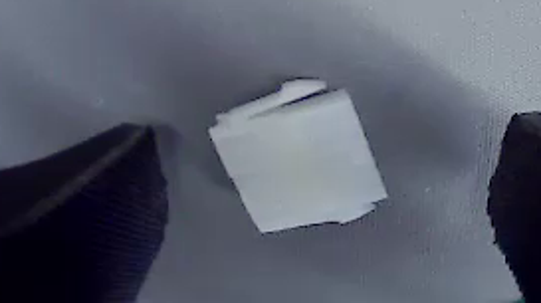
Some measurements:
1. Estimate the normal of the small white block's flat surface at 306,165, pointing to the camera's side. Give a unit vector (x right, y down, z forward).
(-0.07, 0.35, -0.94)
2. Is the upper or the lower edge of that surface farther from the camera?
lower
